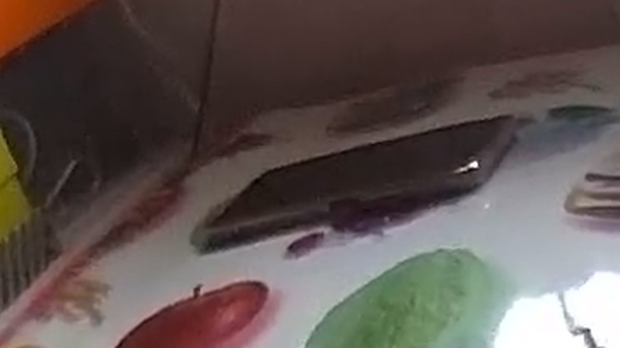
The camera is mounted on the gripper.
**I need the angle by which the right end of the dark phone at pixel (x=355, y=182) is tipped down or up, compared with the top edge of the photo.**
up by 14°

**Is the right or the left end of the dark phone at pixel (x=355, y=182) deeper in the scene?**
left

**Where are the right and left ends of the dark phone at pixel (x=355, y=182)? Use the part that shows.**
(x=523, y=144) and (x=190, y=228)

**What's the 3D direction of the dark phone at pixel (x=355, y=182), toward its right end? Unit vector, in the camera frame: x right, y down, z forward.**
[0.83, -0.22, -0.51]

